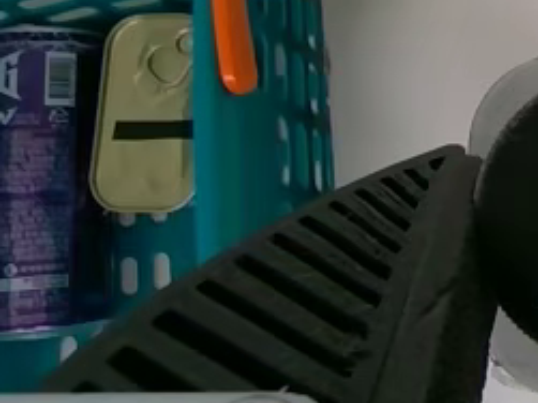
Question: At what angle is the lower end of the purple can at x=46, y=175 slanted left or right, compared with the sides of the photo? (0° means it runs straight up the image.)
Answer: Right by 2 degrees

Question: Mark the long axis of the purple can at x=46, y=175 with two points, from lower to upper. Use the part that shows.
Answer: x=52, y=327 and x=40, y=26

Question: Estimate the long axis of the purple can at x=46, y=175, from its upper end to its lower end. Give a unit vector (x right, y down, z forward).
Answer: x=0.08, y=1.00, z=0.01

